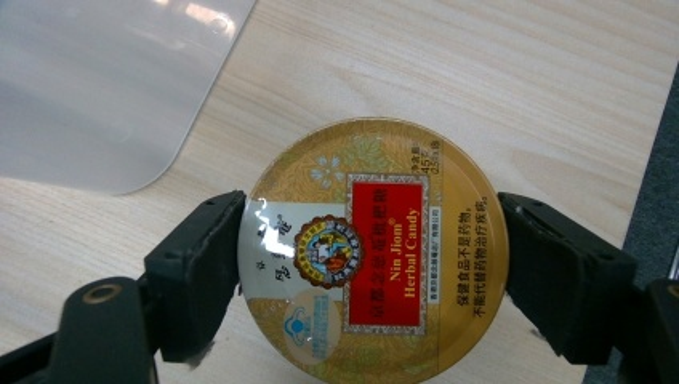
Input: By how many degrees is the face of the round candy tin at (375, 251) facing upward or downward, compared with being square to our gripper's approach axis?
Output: Upward by 23 deg
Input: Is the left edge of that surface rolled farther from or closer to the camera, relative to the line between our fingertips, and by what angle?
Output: 0 deg
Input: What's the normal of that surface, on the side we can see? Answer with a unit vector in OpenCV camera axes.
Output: [0.02, -0.08, -1.00]
